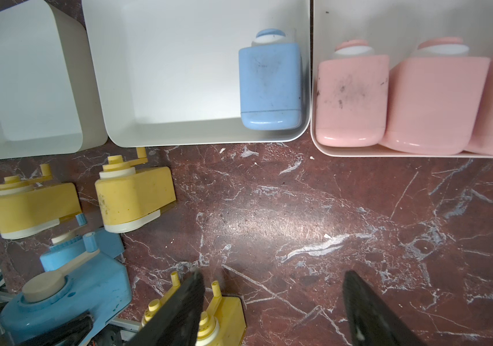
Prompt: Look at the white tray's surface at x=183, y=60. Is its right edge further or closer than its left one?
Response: Closer.

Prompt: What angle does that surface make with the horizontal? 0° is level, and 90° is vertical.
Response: 0°.

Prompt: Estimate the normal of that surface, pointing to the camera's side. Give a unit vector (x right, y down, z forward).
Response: [-0.35, 0.22, -0.91]

